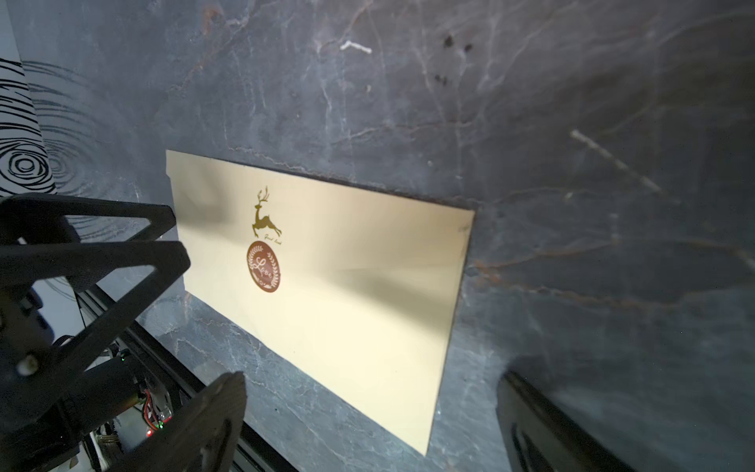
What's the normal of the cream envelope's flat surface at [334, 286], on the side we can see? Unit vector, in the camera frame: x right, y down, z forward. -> [-0.51, 0.23, -0.83]
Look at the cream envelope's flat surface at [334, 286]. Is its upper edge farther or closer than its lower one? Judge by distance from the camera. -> closer
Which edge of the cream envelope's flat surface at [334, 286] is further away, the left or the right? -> left
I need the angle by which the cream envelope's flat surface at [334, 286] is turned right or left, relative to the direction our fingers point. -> 32 degrees left
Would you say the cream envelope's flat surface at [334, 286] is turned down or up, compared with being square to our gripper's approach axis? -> up
